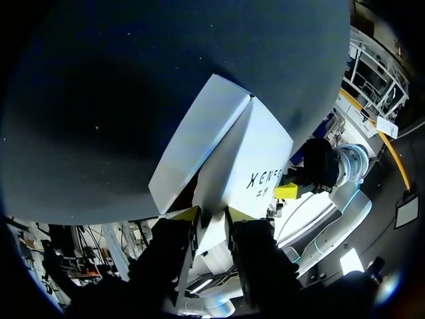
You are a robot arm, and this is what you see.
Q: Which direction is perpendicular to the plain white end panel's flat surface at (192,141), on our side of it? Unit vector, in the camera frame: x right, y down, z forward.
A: (-0.57, 0.03, -0.82)
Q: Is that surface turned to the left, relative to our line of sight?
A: yep
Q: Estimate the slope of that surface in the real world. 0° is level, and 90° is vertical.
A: 84°
